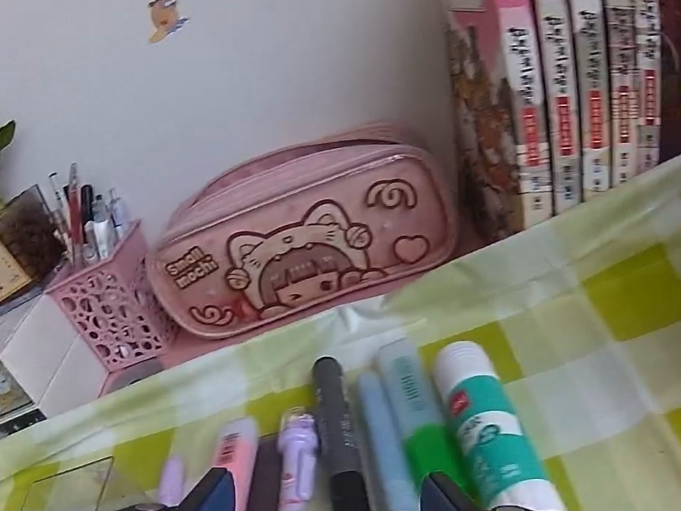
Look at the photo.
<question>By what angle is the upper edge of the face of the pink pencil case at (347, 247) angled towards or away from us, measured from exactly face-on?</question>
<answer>Towards by 21 degrees.</answer>
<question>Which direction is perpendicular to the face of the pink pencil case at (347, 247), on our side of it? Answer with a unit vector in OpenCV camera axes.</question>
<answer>(0.10, 0.37, -0.92)</answer>
